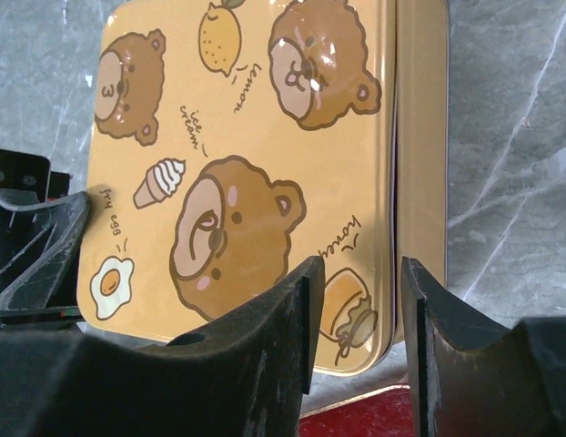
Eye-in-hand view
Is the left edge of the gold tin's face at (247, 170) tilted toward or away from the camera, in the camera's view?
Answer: away
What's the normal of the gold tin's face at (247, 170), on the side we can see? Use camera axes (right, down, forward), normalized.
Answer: (-0.63, -0.05, -0.78)
